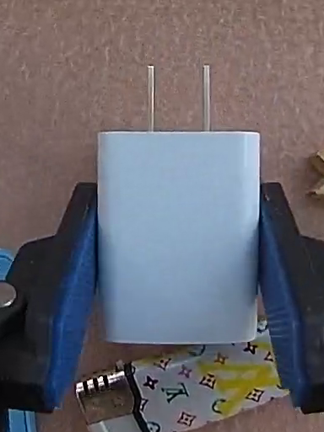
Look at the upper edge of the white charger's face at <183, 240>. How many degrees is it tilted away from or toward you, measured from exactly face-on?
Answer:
toward me by 8 degrees
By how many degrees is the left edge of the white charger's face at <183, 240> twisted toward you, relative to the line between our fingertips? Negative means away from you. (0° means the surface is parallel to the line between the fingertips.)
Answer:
0
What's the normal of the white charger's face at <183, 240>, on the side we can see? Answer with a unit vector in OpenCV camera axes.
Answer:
[-0.02, 0.09, -1.00]
